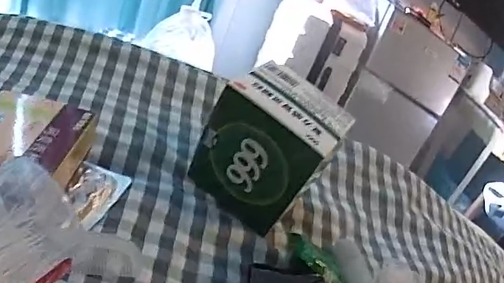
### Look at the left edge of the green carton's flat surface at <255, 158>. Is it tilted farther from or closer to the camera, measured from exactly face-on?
Farther from the camera

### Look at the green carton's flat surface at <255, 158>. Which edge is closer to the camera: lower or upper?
The upper edge

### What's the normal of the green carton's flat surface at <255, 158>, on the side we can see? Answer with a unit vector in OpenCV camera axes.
x=-0.45, y=0.35, z=-0.82

